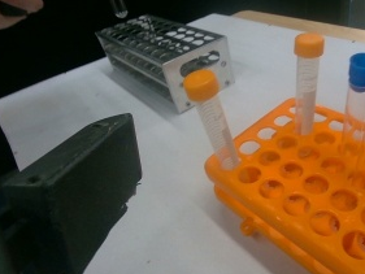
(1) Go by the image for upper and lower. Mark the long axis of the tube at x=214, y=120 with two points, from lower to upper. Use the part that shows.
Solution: x=232, y=168 and x=195, y=71
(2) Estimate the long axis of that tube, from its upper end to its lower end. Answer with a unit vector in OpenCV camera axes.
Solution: x=0.34, y=0.68, z=0.65
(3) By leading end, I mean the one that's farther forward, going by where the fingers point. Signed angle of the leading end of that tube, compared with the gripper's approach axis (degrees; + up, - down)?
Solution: -64
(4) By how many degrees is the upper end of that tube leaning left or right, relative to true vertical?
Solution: 4° left.
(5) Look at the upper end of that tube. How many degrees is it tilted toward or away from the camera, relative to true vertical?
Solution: 5° toward the camera.
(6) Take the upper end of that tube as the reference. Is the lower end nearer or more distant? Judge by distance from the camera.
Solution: More distant.
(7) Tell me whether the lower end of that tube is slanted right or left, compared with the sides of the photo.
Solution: Right.
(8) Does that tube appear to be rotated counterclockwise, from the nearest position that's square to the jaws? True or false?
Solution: True.
